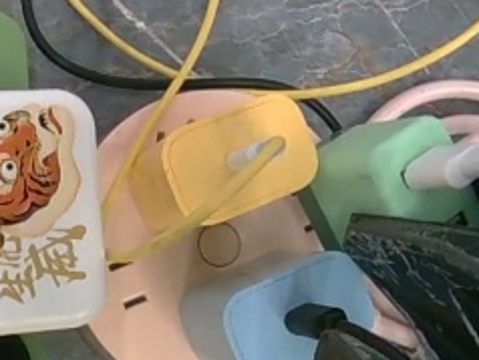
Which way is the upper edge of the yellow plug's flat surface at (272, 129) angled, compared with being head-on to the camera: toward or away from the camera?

away

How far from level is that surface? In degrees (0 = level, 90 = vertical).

6 degrees

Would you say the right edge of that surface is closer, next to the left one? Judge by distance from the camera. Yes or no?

no

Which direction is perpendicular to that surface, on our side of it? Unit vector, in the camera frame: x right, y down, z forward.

x=0.26, y=-0.13, z=-0.96

